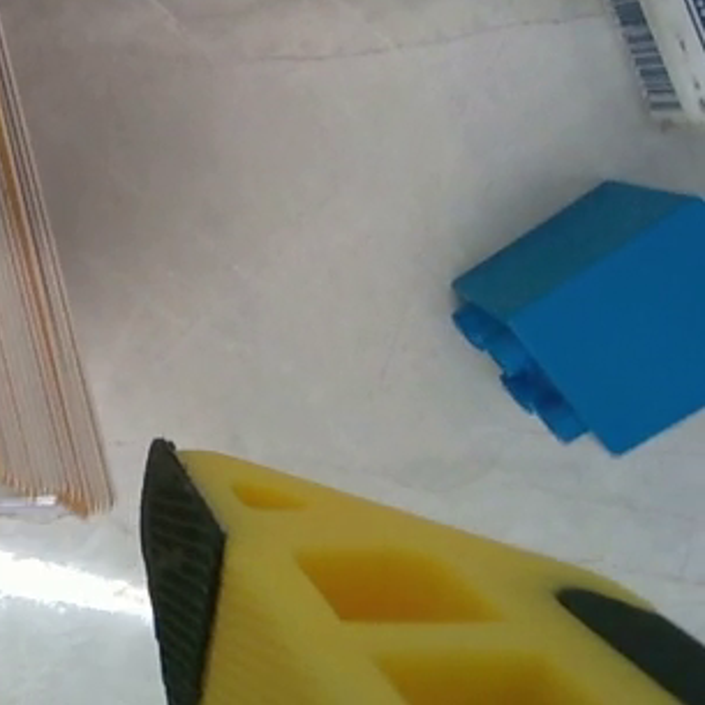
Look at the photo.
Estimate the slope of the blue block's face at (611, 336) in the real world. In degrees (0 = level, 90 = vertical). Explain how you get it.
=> Normal (right, down, forward): (0.19, 0.25, -0.95)
Up: (0.20, 0.26, -0.94)
Result: 1 degree.
